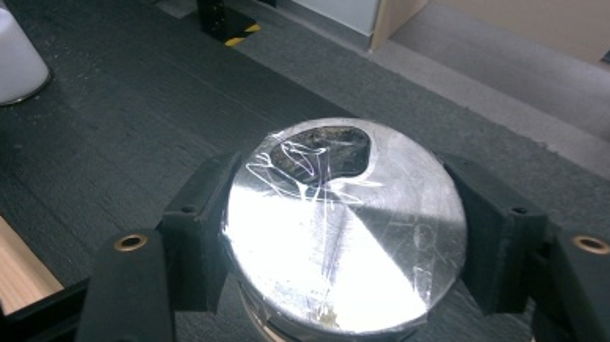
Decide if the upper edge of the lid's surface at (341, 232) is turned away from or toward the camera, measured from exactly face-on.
Away from the camera
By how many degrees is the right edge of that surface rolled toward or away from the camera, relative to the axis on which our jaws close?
Away from the camera by 1 degree
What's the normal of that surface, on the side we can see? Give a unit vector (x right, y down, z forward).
[0.02, -0.55, -0.84]
